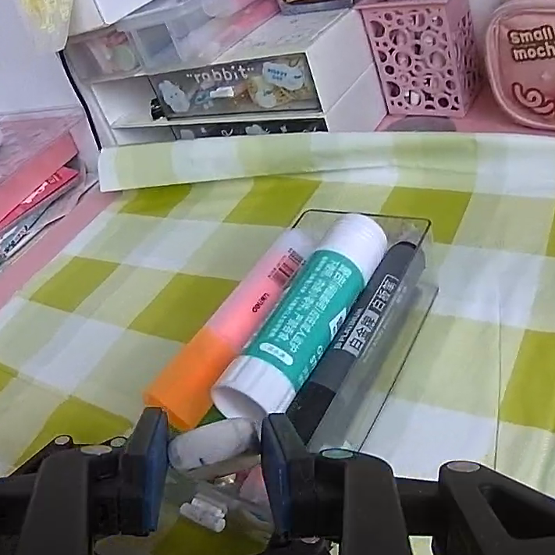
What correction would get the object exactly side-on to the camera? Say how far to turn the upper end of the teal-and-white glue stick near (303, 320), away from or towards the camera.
Turn it towards the camera by 37°.
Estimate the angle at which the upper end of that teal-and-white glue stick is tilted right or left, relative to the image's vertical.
Right by 34°.
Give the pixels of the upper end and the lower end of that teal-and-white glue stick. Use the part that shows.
(370, 218) and (234, 421)
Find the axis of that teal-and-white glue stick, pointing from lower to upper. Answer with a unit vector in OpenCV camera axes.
(0.48, -0.64, 0.60)
